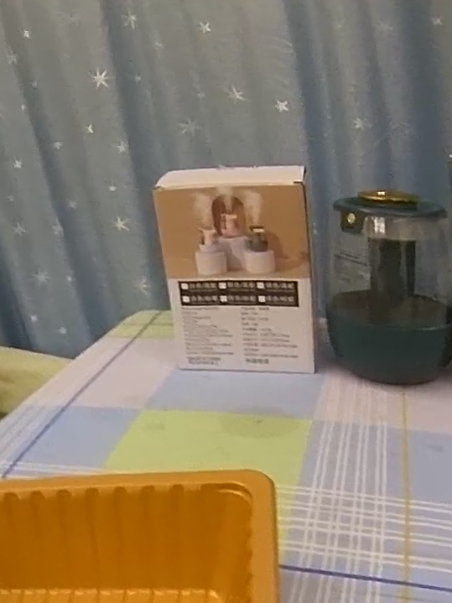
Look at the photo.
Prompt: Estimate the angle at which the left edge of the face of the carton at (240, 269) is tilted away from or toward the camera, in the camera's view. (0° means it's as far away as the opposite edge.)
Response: 9° away.

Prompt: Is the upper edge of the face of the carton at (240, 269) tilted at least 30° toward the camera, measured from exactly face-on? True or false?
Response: False.

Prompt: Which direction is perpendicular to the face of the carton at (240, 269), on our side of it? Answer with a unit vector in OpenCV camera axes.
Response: x=-0.18, y=0.28, z=-0.94

